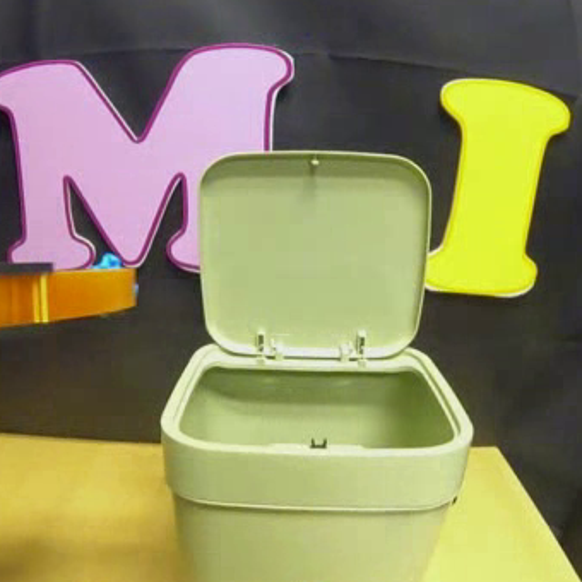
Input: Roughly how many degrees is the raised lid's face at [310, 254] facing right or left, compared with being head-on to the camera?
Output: 0 degrees
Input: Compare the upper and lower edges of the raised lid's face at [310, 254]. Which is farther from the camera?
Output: Lower
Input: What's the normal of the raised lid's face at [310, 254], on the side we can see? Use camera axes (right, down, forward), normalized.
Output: (-0.03, 0.31, -0.95)
